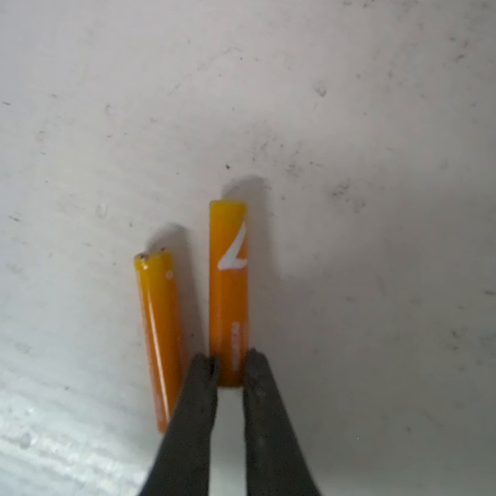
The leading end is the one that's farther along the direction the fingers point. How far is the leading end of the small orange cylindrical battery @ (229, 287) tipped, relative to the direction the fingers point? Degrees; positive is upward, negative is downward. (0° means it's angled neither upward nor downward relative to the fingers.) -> 60
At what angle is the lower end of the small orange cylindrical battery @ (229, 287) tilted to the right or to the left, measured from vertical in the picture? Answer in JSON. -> {"direction": "none", "degrees": 0}
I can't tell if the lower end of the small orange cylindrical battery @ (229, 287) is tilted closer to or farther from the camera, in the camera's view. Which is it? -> farther
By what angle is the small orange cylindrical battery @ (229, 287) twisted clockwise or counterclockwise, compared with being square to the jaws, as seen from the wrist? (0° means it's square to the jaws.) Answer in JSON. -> {"direction": "none", "degrees": 0}
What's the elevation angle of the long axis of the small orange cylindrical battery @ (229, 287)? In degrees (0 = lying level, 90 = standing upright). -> 2 degrees
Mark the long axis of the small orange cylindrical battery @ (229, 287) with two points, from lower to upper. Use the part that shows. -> (229, 387) and (229, 200)
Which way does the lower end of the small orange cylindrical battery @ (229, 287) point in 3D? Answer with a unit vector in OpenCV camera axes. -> x=0.00, y=0.99, z=0.15
